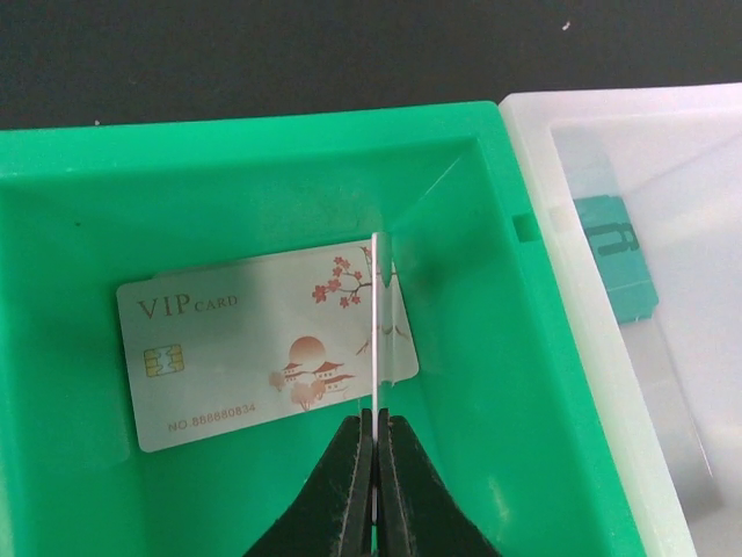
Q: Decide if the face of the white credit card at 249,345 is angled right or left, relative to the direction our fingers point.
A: right
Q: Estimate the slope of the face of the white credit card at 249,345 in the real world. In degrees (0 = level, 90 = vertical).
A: 4°
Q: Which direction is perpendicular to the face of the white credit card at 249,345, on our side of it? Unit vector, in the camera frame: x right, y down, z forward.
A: [0.28, -0.22, -0.93]
